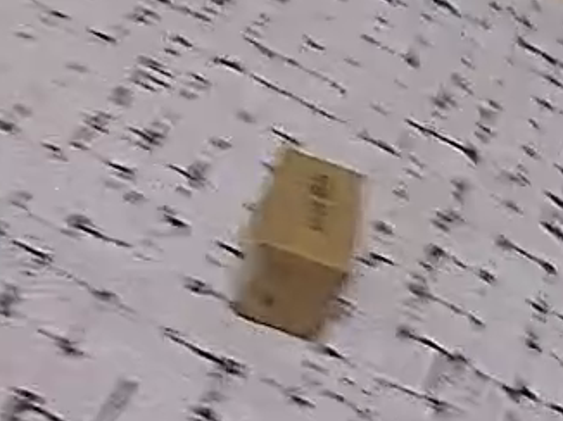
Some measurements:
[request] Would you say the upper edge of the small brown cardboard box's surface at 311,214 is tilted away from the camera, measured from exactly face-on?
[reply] yes
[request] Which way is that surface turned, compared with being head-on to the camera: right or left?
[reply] right
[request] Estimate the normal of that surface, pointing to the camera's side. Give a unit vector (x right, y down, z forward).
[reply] x=0.27, y=-0.70, z=-0.66
